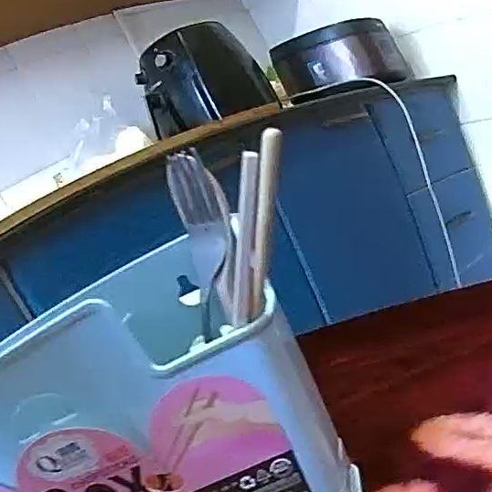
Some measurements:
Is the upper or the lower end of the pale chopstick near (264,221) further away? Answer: lower
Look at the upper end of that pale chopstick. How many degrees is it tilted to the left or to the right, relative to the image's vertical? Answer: right by 5°
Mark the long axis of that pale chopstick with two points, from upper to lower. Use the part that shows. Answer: (273,128) and (256,316)
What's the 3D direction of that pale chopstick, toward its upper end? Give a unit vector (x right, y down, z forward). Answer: (0.04, -0.83, -0.55)
